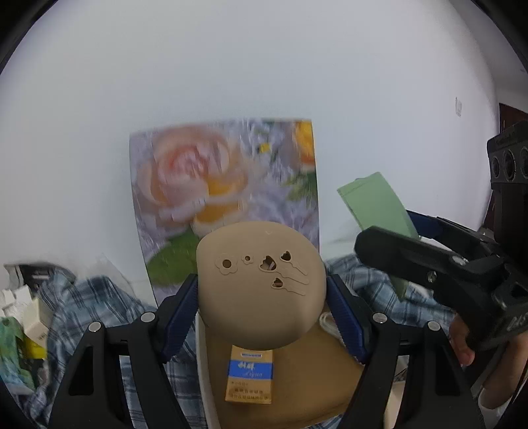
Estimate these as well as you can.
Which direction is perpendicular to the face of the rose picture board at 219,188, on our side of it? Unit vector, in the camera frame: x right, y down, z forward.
x=0.25, y=0.12, z=-0.96

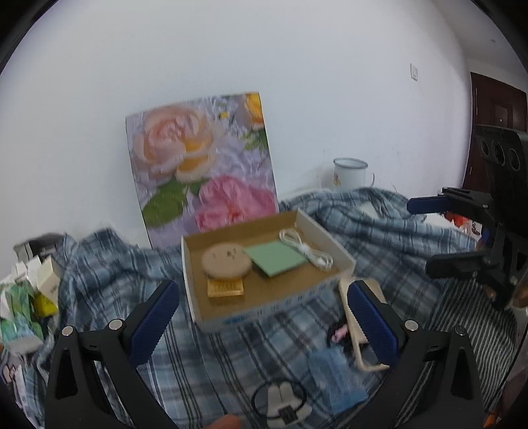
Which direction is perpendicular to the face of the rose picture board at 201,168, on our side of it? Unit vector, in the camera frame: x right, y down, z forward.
x=0.35, y=0.16, z=-0.92

